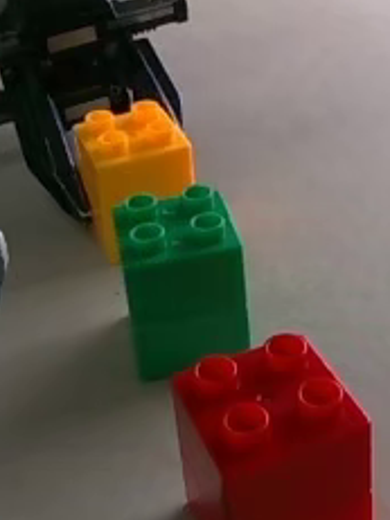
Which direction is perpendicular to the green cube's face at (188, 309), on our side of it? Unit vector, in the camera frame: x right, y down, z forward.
(0.16, 0.48, -0.86)
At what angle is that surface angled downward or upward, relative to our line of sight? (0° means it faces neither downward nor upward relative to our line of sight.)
32 degrees down
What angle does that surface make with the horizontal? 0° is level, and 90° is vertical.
86 degrees
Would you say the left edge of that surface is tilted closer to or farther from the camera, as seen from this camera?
closer
